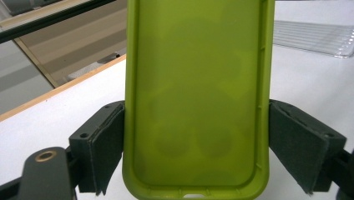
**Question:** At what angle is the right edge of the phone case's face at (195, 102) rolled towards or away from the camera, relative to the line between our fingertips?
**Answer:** 0 degrees

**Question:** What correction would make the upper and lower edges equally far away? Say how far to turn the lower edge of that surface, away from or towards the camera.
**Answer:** turn it away from the camera by 1 degree

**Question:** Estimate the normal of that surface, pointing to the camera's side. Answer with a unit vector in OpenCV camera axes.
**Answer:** [0.00, -0.04, -1.00]

